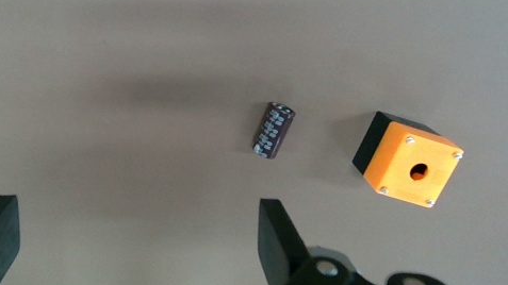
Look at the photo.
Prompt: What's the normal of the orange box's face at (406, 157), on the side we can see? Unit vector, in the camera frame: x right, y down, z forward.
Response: [0.19, 0.43, -0.88]

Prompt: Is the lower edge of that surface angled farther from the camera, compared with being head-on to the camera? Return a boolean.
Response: True

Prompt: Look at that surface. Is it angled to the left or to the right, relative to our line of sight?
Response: To the right.

